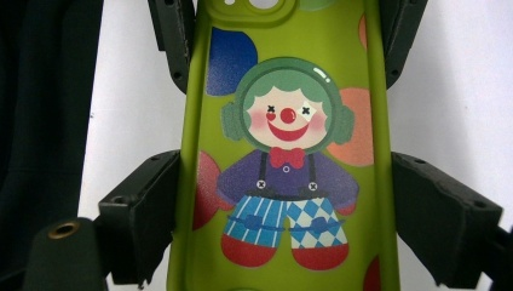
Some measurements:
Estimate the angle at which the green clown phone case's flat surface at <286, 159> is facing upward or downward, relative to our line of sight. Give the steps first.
Normal (right, down, forward): [-0.03, -0.20, -0.98]
Result: Upward by 8 degrees.
